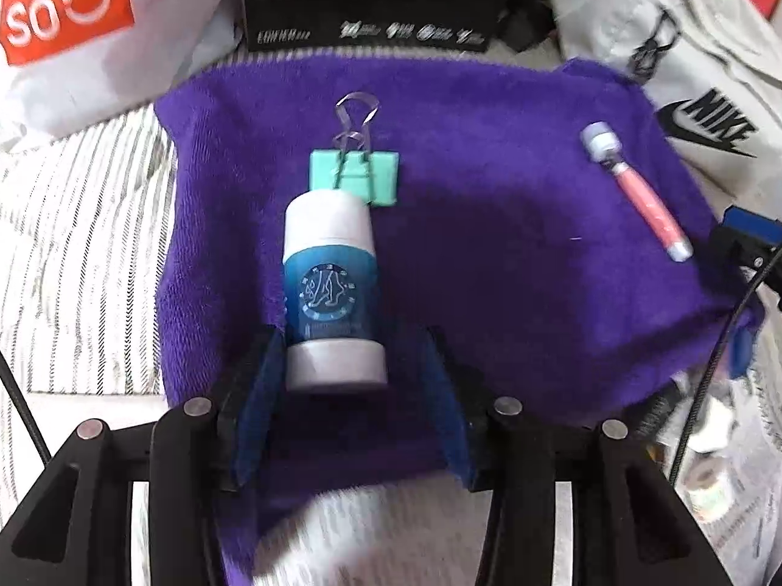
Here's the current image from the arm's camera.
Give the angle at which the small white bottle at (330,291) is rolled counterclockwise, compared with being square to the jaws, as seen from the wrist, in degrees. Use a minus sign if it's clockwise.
5
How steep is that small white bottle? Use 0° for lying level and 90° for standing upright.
1°
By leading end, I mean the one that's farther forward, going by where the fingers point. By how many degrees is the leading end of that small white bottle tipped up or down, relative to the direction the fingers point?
up by 46°
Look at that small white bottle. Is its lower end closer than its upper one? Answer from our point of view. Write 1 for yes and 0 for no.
1
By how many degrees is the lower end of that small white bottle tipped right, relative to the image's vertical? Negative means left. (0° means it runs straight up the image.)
2
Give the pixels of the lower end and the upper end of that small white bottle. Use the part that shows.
(335,392) and (326,189)
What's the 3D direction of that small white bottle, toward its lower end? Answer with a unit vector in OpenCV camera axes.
[0.10, 0.93, -0.34]
